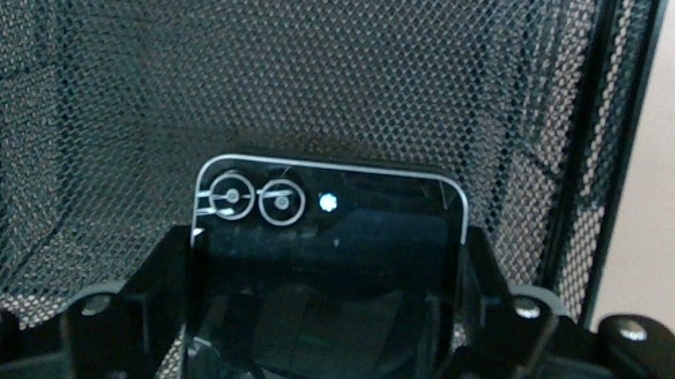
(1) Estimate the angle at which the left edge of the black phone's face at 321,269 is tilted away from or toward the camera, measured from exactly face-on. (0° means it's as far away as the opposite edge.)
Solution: 5° away.
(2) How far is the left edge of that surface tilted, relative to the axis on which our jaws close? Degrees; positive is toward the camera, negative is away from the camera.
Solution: -1
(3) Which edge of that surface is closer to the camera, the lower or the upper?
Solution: Upper.
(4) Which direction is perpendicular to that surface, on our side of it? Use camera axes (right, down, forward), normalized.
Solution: [-0.06, 0.23, -0.97]
